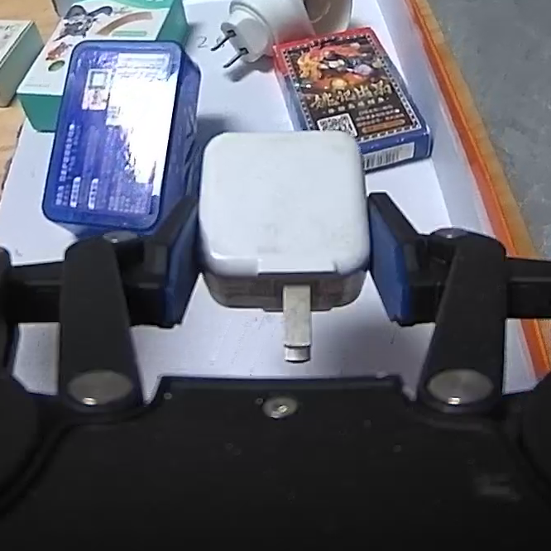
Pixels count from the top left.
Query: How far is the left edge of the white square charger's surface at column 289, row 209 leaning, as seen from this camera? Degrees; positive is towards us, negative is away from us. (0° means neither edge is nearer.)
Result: 1
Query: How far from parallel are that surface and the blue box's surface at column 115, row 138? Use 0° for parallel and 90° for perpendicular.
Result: 18 degrees
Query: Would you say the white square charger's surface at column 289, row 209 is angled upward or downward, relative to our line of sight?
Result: Up
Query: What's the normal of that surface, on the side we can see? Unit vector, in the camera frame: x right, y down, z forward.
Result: (0.00, -0.37, -0.93)
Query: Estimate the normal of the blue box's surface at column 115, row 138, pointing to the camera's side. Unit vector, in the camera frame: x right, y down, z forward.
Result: (-0.14, -0.10, -0.99)
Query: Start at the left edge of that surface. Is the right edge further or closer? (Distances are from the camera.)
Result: Closer
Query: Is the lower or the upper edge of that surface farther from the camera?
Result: Upper
